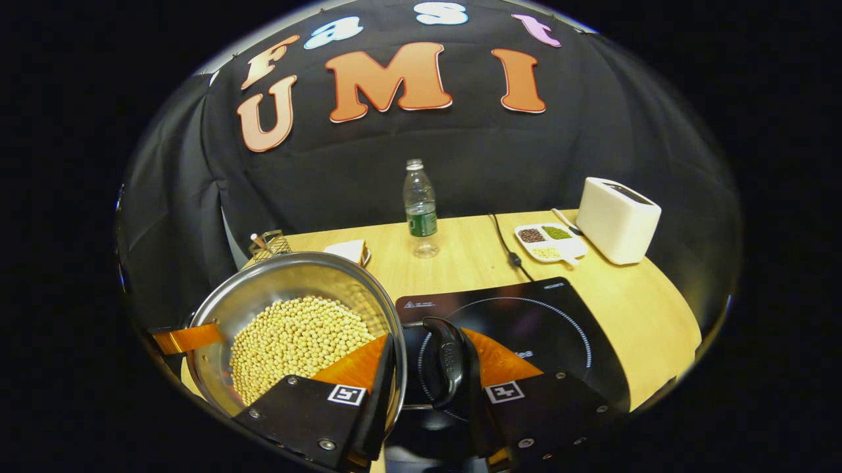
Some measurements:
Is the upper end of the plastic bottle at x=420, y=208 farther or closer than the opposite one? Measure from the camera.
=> closer
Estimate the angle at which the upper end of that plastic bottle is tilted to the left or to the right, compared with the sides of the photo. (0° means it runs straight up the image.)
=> left by 7 degrees
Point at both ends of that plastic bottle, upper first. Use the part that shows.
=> x=414, y=159 and x=425, y=257
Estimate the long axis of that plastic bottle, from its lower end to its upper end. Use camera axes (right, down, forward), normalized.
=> x=-0.10, y=-0.92, z=-0.37
